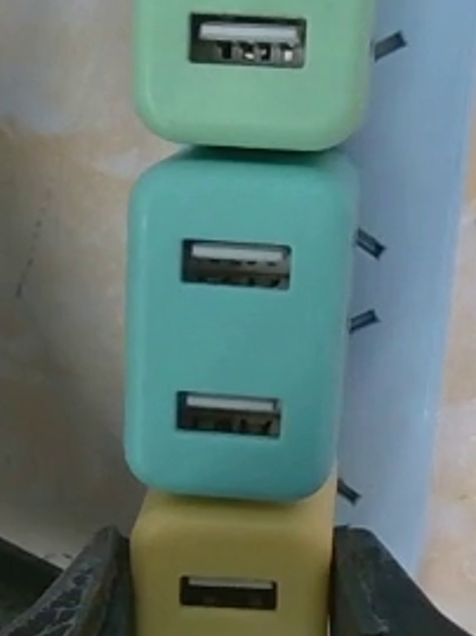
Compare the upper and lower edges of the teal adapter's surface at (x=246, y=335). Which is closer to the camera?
upper
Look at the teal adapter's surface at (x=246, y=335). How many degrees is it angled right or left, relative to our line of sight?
3 degrees left
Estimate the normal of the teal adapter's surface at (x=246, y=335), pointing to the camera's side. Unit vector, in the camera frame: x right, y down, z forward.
x=-0.06, y=0.21, z=-0.98
